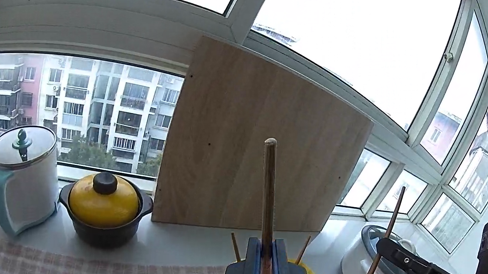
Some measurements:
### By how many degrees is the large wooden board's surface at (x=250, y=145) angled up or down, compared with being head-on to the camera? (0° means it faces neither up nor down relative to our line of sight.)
Down by 20 degrees

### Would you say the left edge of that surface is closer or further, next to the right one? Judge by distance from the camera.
Closer

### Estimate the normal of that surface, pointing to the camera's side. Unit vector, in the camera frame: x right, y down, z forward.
[0.34, 0.29, -0.89]

